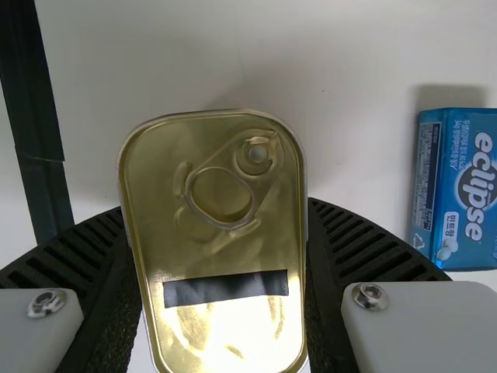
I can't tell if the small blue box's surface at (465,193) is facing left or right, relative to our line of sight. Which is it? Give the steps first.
Normal (right, down, forward): (0.08, 0.13, -0.99)
Result: Right
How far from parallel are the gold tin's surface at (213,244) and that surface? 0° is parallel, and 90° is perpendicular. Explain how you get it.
Normal (right, down, forward): (0.09, 0.17, -0.98)
Other normal: (0.08, 0.13, -0.99)
Result: 3°
